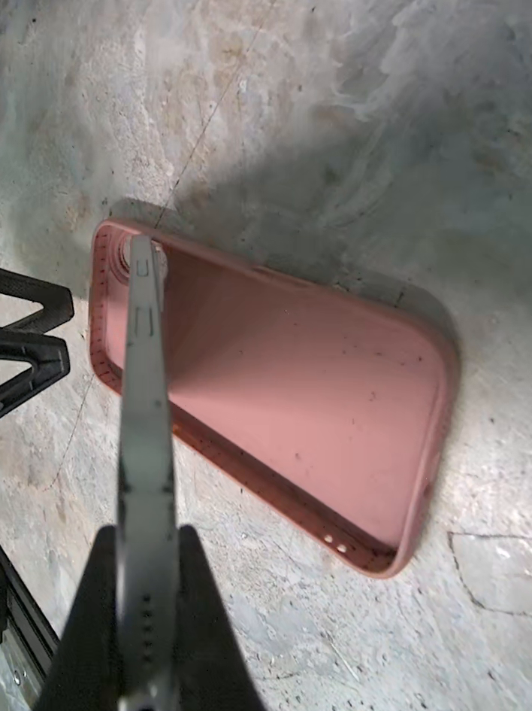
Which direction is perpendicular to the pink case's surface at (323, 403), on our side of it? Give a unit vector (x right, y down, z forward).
x=-0.59, y=0.25, z=-0.76
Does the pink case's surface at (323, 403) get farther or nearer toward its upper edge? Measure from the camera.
Nearer.
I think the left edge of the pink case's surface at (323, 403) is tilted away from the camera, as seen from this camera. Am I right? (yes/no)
Yes.
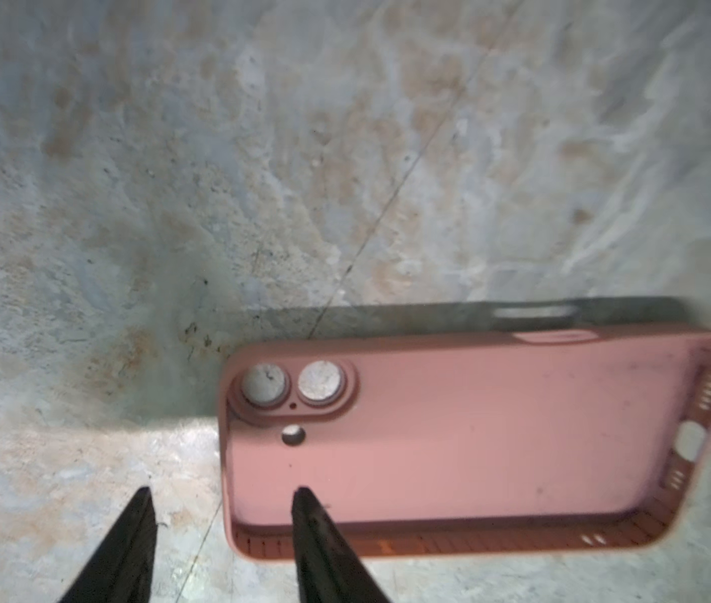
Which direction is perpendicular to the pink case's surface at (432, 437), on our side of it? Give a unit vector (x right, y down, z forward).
x=0.35, y=0.24, z=-0.90
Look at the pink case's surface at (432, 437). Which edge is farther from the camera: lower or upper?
The lower edge.
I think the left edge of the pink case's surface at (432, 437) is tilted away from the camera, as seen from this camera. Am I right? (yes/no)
No.
